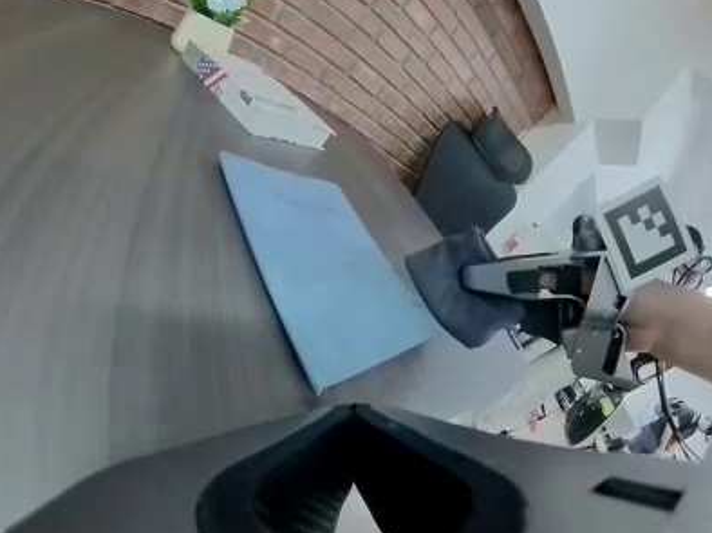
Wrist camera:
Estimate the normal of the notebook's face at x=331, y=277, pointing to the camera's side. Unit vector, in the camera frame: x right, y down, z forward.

[0.62, -0.61, -0.50]

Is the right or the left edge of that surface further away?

the right edge

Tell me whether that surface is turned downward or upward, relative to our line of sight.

upward

